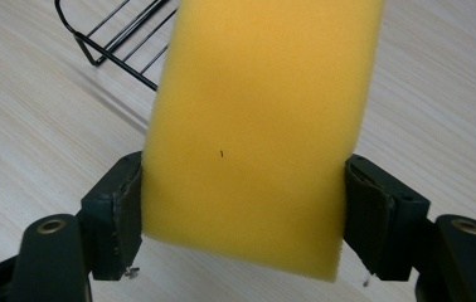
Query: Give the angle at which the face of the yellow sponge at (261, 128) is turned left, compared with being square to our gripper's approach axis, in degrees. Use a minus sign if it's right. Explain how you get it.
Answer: Normal (right, down, forward): [0.05, 0.04, -1.00]
Fingers: [-0.08, -0.31, 0.95]
Result: 2
